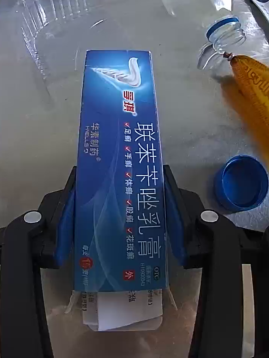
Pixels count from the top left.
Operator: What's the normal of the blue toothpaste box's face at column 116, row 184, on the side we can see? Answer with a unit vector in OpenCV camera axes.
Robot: (0.16, -0.26, -0.95)
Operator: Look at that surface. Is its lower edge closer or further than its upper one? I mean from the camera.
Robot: Closer
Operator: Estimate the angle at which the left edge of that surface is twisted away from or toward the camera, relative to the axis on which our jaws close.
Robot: 6 degrees toward
